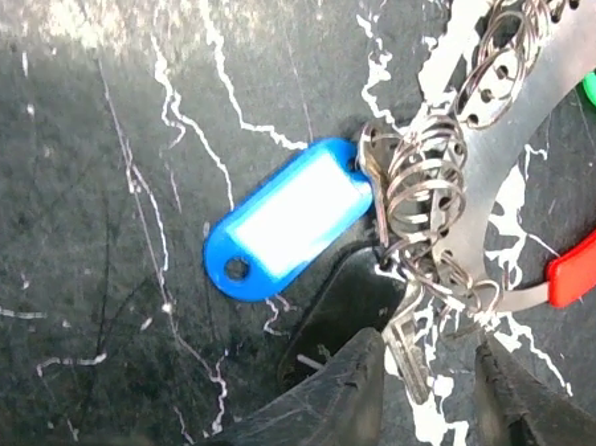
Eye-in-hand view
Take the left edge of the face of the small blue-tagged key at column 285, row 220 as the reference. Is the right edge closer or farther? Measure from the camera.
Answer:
Farther
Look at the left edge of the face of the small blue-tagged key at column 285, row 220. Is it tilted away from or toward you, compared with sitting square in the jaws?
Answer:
Toward me
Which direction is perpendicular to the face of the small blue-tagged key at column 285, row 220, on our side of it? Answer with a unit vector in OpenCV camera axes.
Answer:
(0.33, 0.10, -0.94)
